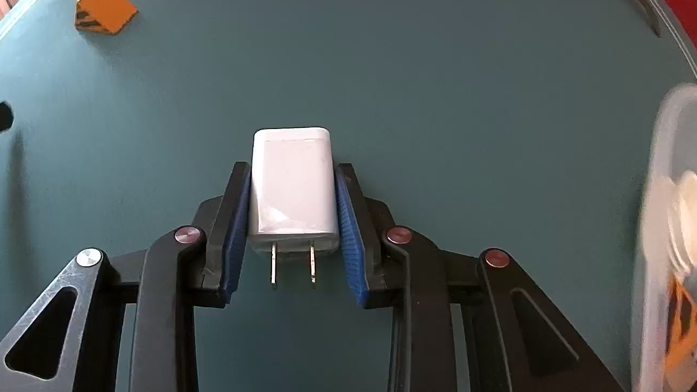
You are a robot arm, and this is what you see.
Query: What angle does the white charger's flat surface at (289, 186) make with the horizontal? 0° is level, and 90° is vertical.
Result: 5°
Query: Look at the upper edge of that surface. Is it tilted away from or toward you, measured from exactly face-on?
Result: Away
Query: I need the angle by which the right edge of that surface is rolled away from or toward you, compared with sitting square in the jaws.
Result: 5° toward
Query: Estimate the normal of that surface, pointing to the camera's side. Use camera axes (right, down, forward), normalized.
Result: (0.05, -0.43, -0.90)
